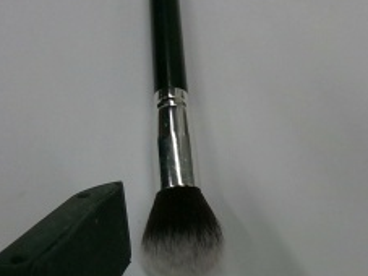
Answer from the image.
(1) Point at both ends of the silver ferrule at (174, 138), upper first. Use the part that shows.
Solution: (170, 88) and (178, 187)
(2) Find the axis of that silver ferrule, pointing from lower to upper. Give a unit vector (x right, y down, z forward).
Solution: [-0.08, -0.89, 0.45]
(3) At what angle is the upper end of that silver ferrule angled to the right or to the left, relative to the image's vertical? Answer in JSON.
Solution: {"direction": "left", "degrees": 5}
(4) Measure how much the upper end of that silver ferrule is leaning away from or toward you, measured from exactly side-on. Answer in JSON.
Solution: {"direction": "away", "degrees": 27}
